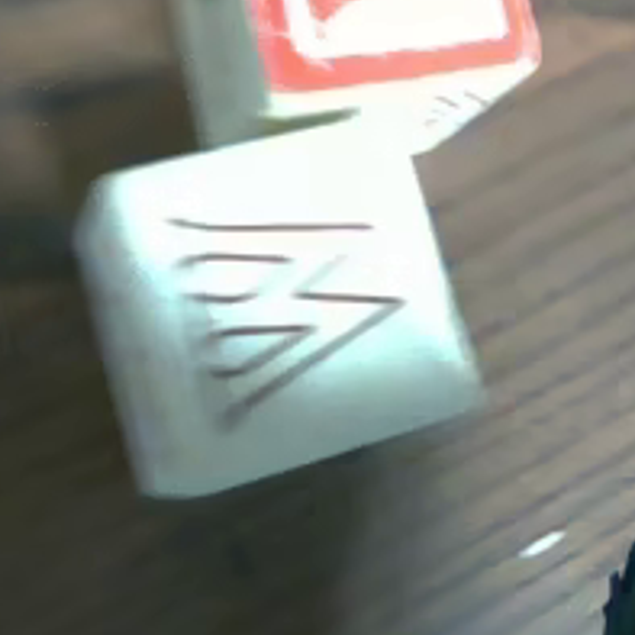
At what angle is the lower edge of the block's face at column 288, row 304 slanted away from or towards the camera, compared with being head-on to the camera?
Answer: 8° towards the camera
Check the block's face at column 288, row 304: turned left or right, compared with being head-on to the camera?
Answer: right
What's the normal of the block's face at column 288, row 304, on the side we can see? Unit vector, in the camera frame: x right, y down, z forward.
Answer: [0.28, -0.12, -0.95]
